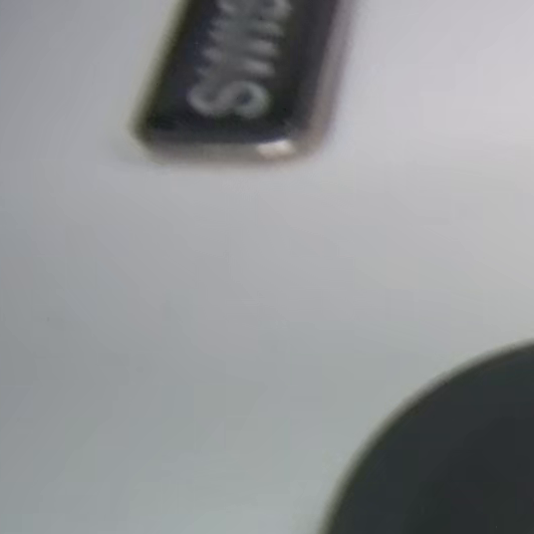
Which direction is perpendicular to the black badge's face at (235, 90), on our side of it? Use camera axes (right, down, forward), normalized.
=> [-0.45, -0.71, -0.54]
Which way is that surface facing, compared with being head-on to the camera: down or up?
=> Up
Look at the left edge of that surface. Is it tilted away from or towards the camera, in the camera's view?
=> Away from the camera
